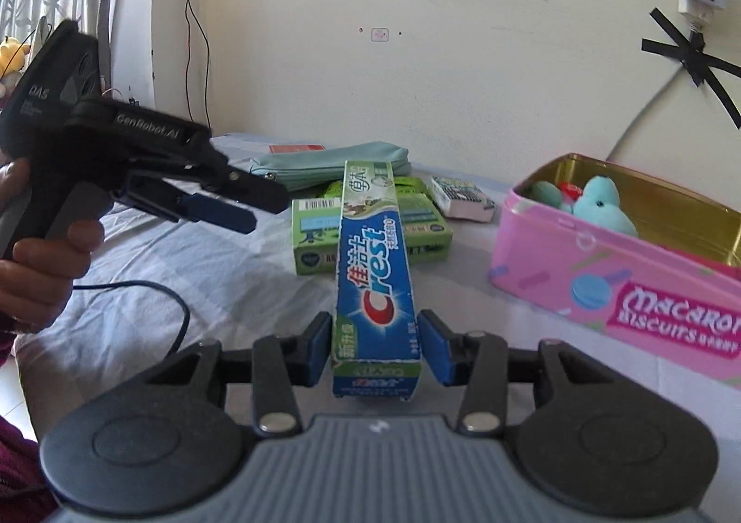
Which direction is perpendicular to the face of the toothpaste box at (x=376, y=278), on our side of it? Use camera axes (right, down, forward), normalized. x=0.05, y=-0.74, z=-0.67
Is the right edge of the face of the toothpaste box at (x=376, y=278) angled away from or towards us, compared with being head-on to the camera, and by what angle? Away by 5 degrees
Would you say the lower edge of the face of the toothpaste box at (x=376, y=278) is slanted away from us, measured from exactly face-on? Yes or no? No
